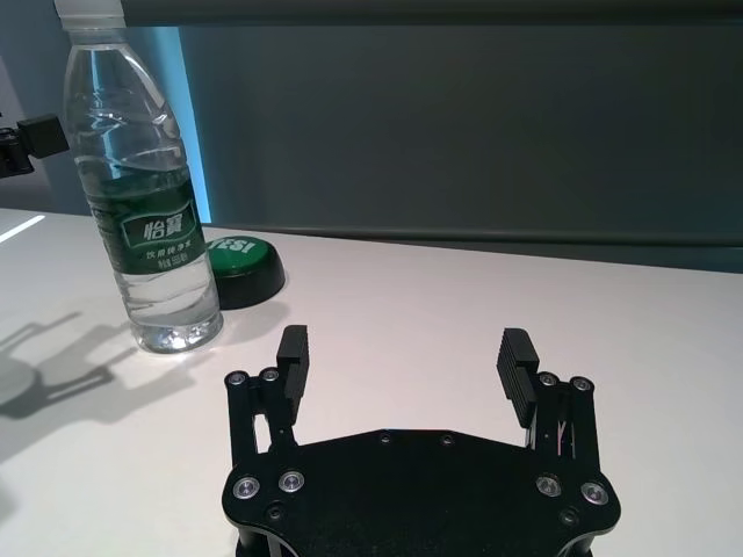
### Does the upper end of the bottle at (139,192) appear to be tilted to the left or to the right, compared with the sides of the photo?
to the left

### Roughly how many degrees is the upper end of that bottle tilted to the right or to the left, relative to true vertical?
1 degree to the left

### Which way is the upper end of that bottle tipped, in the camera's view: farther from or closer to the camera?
closer to the camera

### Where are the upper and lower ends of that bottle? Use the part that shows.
(81,0) and (186,349)

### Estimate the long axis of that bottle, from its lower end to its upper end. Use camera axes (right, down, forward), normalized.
[-0.06, -0.89, -0.45]

